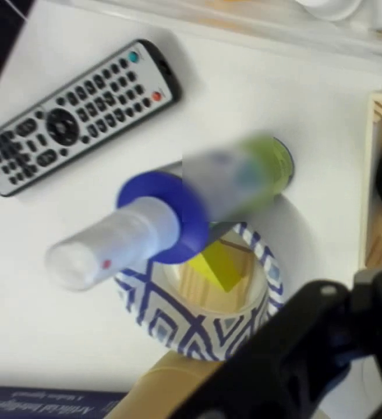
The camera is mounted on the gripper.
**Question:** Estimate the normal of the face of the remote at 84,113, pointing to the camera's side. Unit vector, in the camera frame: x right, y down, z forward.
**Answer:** x=-0.53, y=0.29, z=-0.80

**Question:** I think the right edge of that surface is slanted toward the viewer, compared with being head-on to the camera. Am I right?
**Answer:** yes

